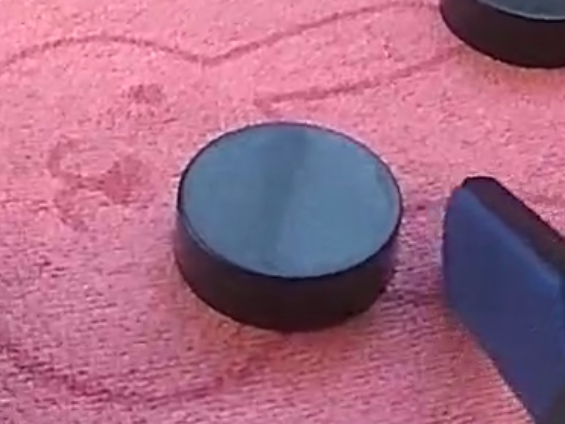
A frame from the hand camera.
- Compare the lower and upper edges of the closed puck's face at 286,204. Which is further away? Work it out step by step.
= Normal (right, down, forward): [0.06, -0.69, -0.72]
Result: The upper edge.
